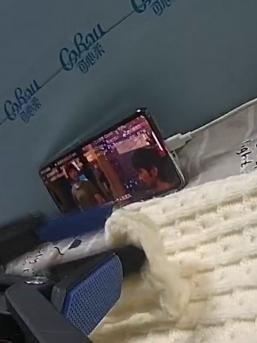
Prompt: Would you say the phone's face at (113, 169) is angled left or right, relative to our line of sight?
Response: Left.

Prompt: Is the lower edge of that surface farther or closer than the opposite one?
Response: Farther.

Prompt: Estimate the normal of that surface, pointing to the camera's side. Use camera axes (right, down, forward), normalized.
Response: x=-0.53, y=0.34, z=-0.77

